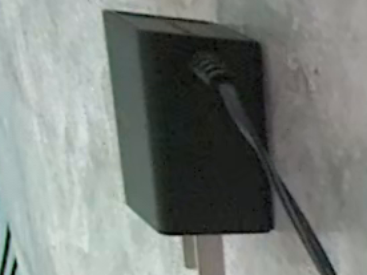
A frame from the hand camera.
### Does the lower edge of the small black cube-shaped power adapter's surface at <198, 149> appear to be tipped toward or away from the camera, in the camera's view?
Away.

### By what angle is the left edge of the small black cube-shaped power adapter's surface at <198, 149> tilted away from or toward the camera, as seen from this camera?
Toward by 6 deg.

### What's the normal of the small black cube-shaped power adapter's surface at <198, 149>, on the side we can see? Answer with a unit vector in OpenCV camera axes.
x=0.09, y=0.17, z=-0.98

